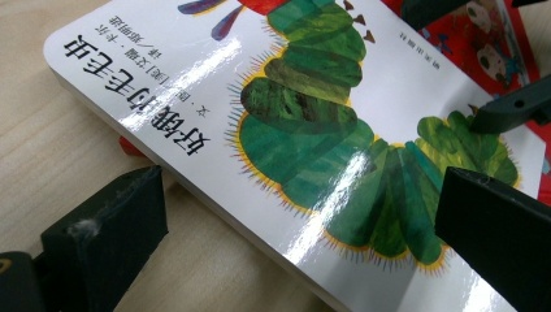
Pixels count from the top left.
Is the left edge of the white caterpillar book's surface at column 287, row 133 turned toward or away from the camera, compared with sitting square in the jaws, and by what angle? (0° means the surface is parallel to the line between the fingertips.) toward by 16 degrees
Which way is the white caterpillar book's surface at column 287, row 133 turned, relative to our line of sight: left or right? right
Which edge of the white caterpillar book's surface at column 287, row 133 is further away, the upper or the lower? upper
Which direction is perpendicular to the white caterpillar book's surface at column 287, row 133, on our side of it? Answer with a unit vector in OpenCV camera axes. (0.28, -0.34, -0.90)
